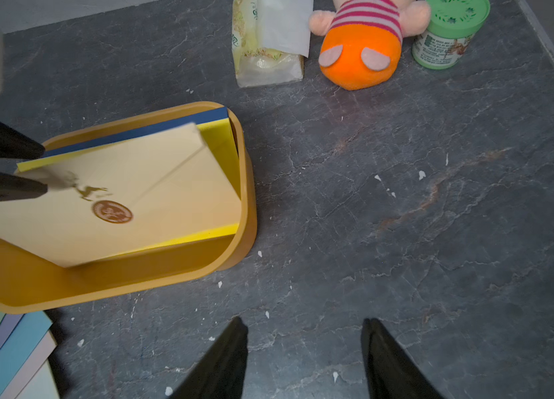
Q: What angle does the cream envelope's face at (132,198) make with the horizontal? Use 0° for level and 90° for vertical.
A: 60°.
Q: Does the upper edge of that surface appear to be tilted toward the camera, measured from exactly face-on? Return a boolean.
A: True
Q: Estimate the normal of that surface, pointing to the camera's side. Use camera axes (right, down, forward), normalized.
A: (0.02, 0.63, -0.77)
